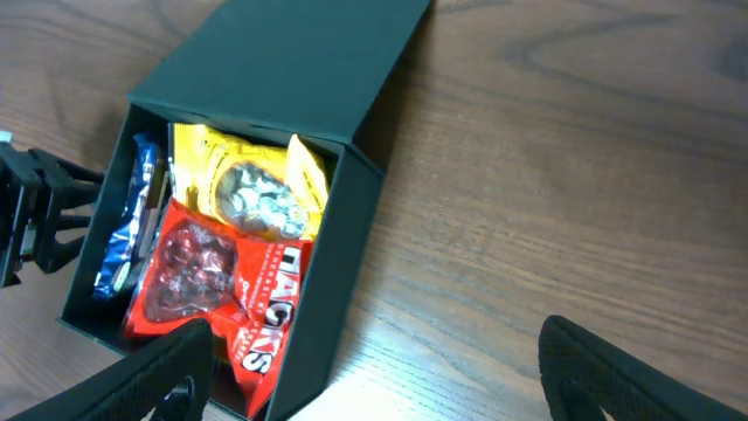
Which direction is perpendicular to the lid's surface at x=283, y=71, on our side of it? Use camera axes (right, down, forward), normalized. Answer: x=-0.15, y=-0.56, z=-0.81
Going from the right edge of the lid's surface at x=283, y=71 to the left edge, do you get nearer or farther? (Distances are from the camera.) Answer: Farther.
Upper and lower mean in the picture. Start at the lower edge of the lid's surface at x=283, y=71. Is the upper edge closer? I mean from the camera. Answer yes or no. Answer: No.
